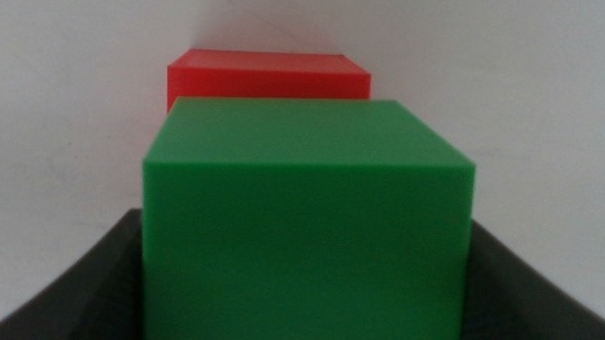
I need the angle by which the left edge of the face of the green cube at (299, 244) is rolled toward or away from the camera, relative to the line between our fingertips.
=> 2 degrees toward the camera.
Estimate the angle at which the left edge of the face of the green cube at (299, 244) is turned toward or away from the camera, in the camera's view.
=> 5 degrees toward the camera.
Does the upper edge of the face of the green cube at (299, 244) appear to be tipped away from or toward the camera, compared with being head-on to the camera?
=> Toward the camera.
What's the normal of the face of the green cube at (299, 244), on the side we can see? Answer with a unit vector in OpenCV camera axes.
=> x=0.09, y=0.26, z=-0.96
